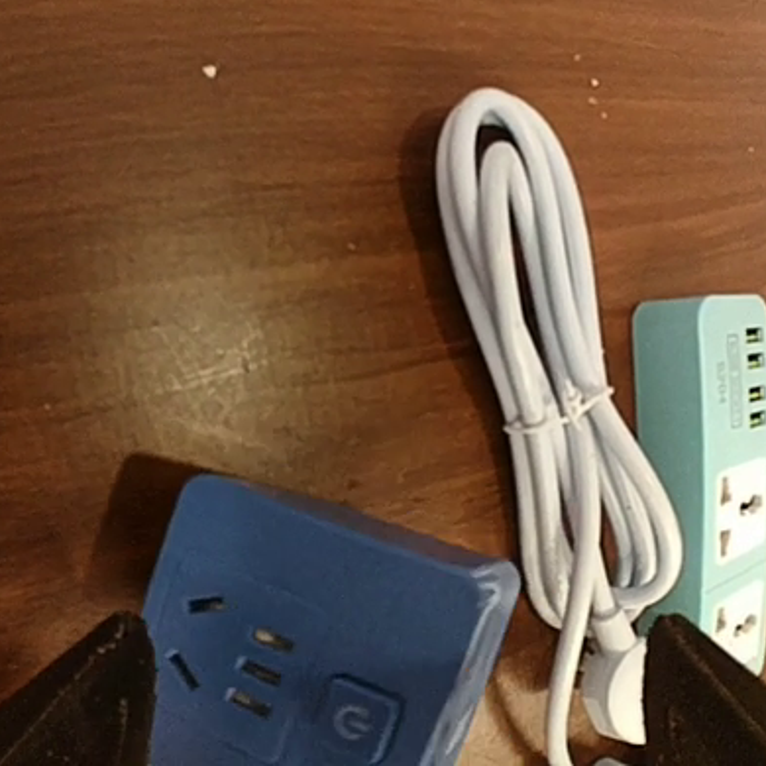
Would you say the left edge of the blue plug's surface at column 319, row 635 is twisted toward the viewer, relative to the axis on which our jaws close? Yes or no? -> no
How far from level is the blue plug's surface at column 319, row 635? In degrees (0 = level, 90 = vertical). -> 47°
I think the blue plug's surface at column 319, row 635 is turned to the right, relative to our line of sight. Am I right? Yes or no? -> no
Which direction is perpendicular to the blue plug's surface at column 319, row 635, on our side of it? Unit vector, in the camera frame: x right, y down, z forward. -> (-0.32, -0.22, -0.92)
